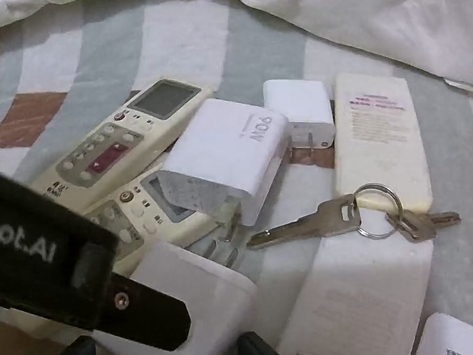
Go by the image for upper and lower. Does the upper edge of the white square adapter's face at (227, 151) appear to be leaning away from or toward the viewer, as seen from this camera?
Away
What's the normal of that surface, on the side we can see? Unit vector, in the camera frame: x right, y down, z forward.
x=-0.07, y=-0.64, z=-0.77
